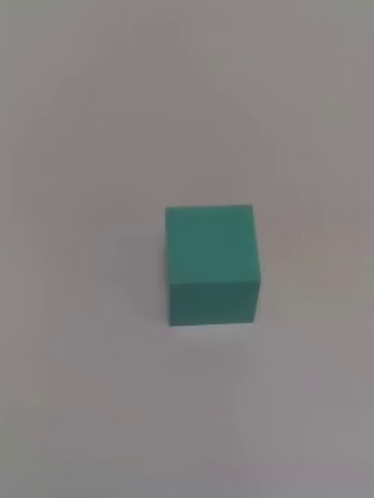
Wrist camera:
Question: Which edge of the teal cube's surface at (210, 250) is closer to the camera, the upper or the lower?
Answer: The lower edge

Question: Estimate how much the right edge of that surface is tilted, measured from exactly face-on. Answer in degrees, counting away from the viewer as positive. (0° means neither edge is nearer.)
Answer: 1

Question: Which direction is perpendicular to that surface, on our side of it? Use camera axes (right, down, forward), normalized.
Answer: x=-0.01, y=-0.53, z=-0.85

